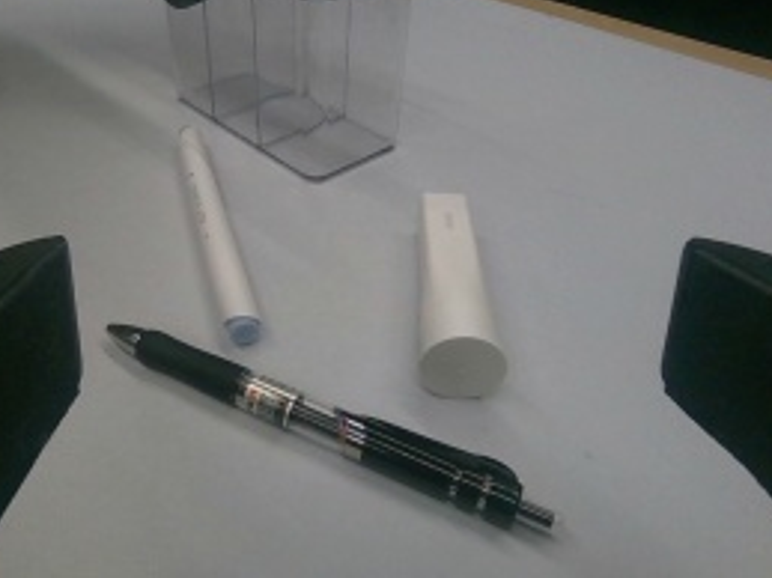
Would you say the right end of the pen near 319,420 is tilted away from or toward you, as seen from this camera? Toward me.
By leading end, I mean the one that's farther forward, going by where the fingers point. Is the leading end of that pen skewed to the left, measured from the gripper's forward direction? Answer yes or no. Yes.
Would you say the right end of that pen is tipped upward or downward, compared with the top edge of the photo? Downward.
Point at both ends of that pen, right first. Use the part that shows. 554,516 and 106,330
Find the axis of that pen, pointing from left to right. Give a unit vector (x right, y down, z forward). [0.93, 0.29, -0.23]
